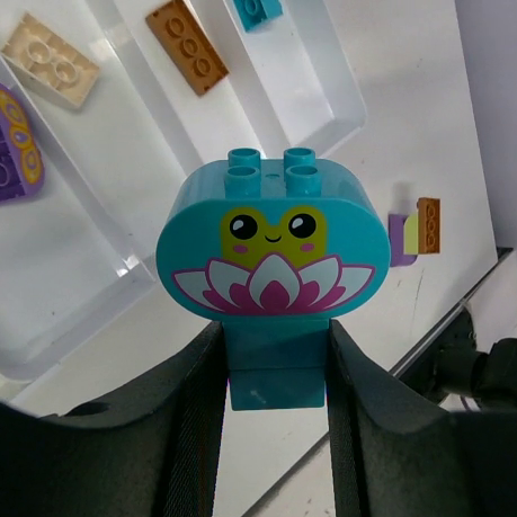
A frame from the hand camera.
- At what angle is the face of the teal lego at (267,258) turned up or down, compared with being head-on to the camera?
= 31 deg down
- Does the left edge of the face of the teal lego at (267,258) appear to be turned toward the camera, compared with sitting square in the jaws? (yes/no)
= yes
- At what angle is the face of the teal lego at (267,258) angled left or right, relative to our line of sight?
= 5 deg right
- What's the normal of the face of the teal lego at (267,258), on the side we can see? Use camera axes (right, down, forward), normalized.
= (0.06, 0.51, -0.86)
